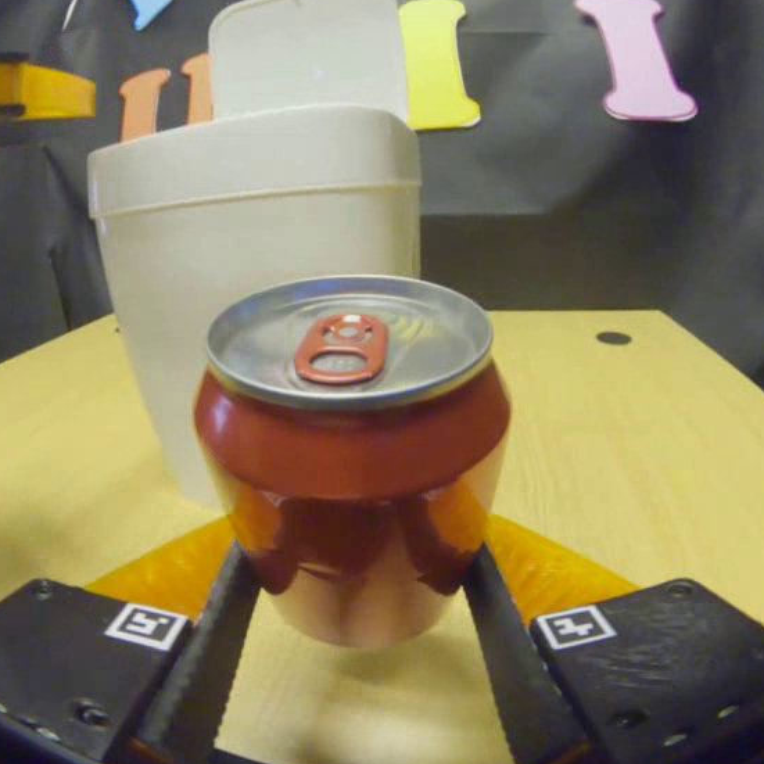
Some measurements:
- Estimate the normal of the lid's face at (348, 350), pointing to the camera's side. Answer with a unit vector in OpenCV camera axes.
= [0.00, -0.77, -0.64]
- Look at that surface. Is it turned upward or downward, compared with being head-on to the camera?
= Up.
